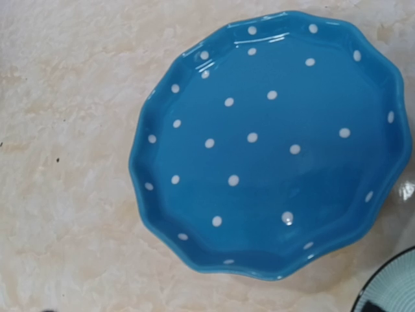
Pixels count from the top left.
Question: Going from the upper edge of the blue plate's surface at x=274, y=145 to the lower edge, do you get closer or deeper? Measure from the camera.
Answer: closer

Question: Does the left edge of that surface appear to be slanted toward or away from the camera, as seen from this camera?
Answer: away

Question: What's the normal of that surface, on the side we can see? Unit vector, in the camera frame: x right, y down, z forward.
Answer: [-0.45, -0.37, -0.82]

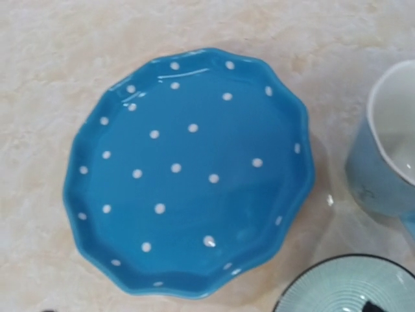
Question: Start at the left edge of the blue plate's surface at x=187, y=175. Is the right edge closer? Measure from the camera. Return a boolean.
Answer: true

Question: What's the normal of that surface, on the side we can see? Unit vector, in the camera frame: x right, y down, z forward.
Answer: [-0.30, -0.38, -0.87]

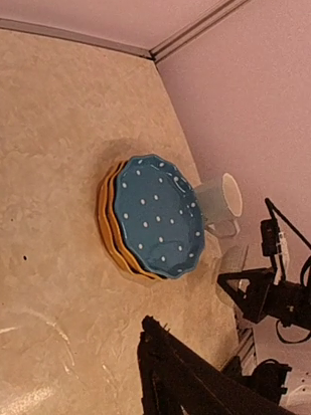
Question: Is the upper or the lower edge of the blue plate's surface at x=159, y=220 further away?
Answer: upper

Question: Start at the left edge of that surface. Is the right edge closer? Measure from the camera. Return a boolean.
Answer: false

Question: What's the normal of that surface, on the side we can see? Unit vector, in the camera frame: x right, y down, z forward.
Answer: [0.70, -0.31, -0.64]

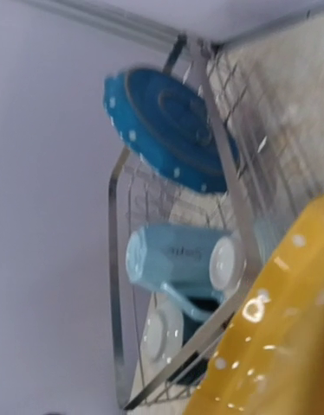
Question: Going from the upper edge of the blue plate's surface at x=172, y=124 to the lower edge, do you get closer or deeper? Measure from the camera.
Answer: closer

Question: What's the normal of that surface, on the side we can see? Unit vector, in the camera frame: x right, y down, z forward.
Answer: [0.58, -0.58, -0.57]

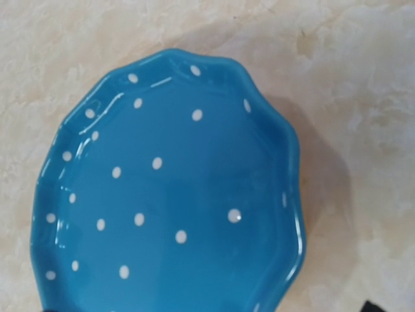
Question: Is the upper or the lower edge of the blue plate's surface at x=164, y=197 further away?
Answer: upper

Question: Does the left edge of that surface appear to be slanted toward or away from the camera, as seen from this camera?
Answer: away

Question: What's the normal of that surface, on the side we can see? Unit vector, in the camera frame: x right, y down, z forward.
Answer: [-0.49, -0.24, -0.84]

